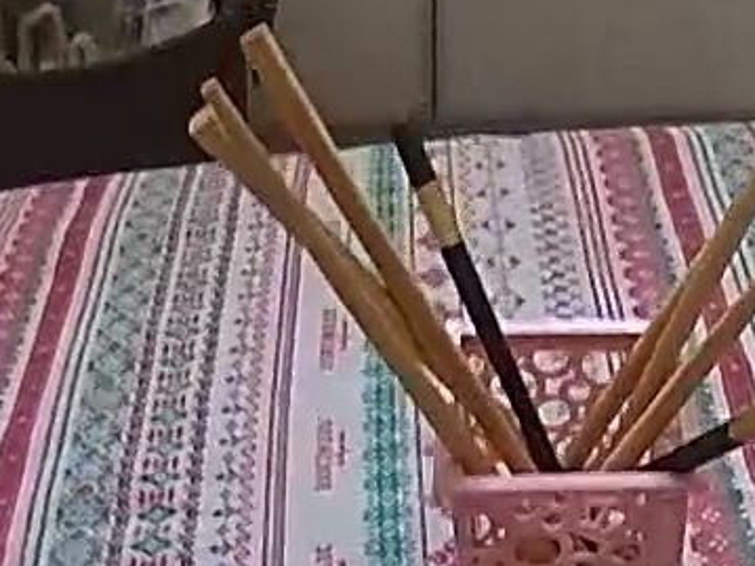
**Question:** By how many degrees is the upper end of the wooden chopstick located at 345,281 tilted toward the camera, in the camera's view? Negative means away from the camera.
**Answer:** 20

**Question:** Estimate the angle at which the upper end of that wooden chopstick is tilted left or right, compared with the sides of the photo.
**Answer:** 38° left

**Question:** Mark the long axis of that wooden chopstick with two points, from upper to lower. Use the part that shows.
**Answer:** 200,89 and 495,471

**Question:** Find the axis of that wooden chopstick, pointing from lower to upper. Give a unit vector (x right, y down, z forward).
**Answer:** (-0.58, -0.74, -0.35)

